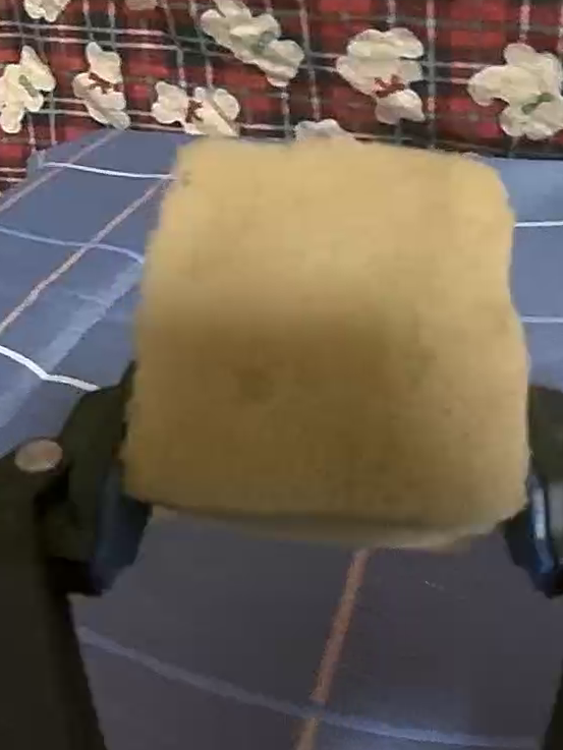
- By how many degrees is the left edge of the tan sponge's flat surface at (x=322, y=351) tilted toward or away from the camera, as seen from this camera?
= away from the camera by 2 degrees
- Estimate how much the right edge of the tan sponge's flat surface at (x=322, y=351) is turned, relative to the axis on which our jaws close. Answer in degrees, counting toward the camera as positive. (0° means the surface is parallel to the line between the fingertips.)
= 3
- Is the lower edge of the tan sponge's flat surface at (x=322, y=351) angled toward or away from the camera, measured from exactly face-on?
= toward the camera
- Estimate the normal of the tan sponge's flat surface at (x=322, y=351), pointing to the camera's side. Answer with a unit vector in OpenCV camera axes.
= (-0.09, -0.30, -0.95)
